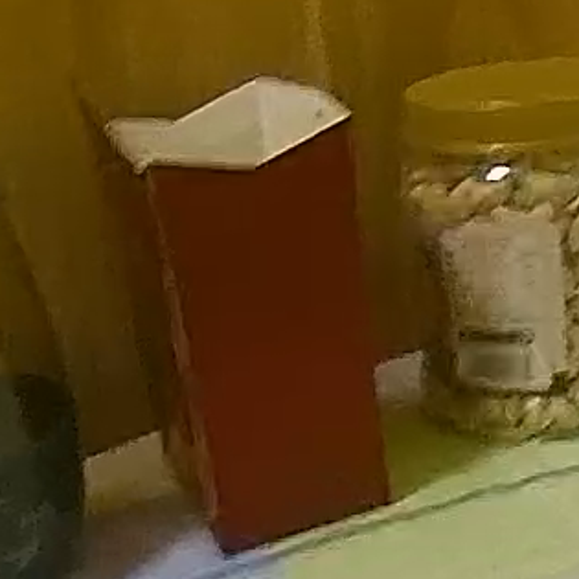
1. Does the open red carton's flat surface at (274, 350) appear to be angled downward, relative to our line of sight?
Yes.
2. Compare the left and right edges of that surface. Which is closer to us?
The left edge.
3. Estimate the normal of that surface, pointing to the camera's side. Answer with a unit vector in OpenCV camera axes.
[0.29, 0.25, -0.92]
